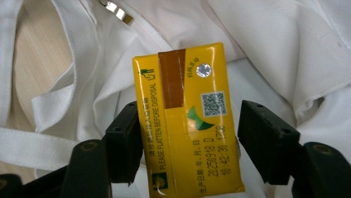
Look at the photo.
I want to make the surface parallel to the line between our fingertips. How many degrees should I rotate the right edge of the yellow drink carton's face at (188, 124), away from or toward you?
Turn it 4° away from me.
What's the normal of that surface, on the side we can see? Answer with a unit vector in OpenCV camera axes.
x=-0.06, y=-0.04, z=-1.00
